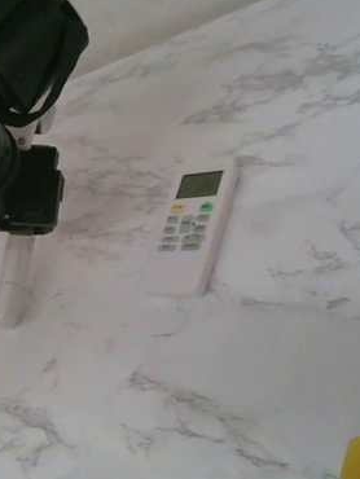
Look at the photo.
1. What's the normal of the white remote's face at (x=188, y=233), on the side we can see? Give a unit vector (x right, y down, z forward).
(-0.42, -0.57, -0.71)
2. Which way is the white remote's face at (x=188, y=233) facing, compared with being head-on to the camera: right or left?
Left
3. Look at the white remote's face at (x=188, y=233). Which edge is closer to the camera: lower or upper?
Lower
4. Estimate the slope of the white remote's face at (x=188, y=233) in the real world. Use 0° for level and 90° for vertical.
0 degrees
